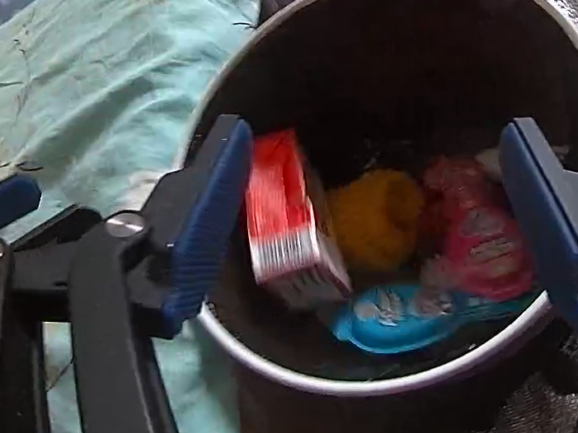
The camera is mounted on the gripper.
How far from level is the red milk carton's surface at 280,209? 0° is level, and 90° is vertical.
17°
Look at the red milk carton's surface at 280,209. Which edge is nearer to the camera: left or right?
right
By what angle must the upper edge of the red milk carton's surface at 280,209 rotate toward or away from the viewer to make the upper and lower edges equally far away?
turn it 32° toward the viewer
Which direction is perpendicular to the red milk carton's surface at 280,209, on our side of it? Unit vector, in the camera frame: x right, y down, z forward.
x=-0.32, y=-0.49, z=-0.81
